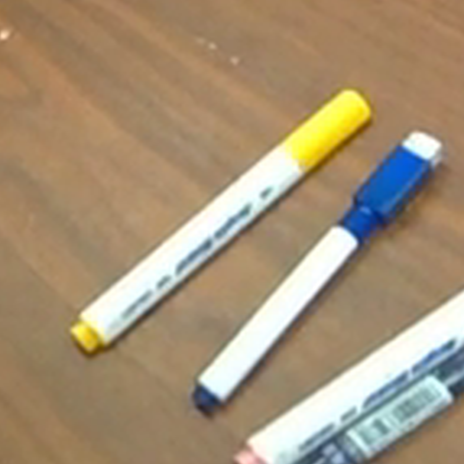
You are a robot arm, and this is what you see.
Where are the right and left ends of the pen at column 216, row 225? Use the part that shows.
column 363, row 97 and column 78, row 345
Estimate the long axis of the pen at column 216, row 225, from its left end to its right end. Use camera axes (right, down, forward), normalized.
(0.72, -0.68, 0.17)
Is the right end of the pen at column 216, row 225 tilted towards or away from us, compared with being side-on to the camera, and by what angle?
9 degrees away
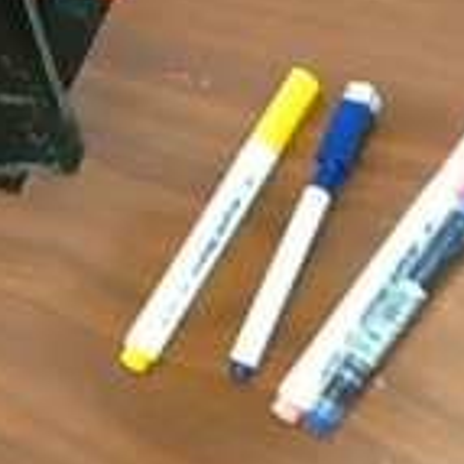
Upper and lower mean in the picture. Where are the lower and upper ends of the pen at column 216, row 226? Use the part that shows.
column 129, row 369 and column 310, row 73
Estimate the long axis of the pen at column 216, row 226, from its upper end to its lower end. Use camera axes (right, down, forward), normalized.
(-0.52, 0.83, -0.21)
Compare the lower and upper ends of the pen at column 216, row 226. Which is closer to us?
Lower
